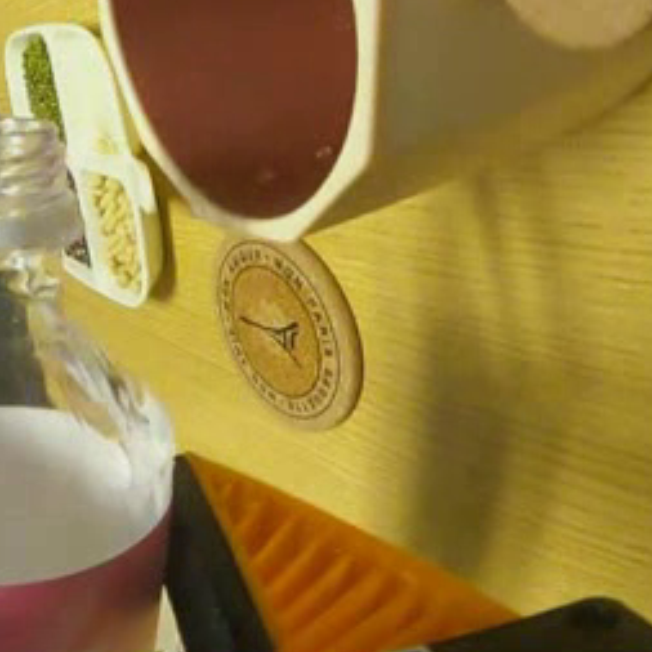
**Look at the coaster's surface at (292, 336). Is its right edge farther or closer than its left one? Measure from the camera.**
Closer

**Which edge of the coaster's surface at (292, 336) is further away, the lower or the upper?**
Lower

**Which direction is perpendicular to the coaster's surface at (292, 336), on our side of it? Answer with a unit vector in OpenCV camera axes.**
x=-0.74, y=0.29, z=-0.61

